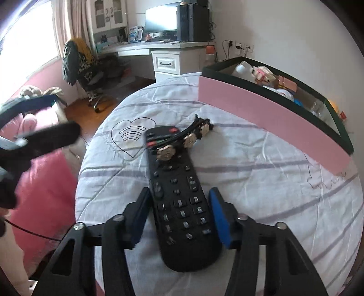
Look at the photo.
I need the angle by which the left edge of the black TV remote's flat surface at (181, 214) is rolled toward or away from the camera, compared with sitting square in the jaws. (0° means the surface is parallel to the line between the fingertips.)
1 deg away from the camera.
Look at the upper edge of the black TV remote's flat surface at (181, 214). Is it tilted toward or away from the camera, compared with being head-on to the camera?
Away from the camera.
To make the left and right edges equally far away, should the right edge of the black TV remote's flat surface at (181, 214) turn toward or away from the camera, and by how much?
0 deg.
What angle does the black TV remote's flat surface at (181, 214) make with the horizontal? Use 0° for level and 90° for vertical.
3 deg.
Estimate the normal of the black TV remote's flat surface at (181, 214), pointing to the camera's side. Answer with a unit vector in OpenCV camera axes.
x=0.01, y=-0.70, z=-0.71
